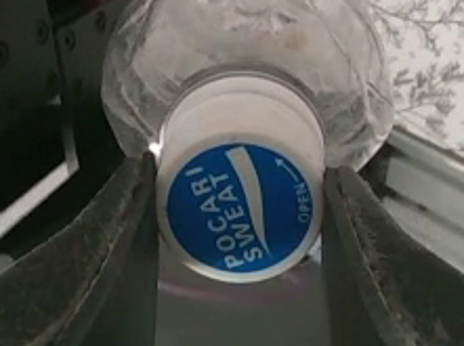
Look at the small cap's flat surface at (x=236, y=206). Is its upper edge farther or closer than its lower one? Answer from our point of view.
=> closer
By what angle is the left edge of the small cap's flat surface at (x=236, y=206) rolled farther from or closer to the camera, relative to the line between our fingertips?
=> farther from the camera by 3°
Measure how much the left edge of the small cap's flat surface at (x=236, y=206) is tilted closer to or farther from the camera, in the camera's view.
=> farther from the camera by 5°
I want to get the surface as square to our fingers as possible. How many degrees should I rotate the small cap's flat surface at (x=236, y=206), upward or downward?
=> turn it downward by 32°
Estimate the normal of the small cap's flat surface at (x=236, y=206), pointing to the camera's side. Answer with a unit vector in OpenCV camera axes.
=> x=-0.08, y=0.42, z=-0.91
